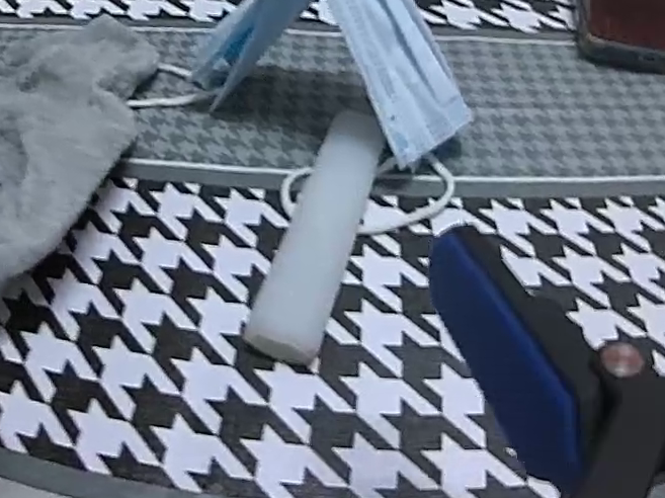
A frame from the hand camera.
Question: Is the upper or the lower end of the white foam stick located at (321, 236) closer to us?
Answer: the lower end

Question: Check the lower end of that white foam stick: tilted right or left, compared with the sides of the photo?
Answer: left

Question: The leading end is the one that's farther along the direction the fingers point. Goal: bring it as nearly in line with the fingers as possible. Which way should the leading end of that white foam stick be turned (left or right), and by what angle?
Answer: turn it left by 27°

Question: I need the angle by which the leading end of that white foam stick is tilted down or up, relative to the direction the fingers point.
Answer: up by 20°

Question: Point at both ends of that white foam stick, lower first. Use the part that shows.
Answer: (272, 357) and (364, 112)

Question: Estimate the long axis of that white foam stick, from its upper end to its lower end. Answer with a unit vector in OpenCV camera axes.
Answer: x=-0.25, y=0.74, z=-0.62

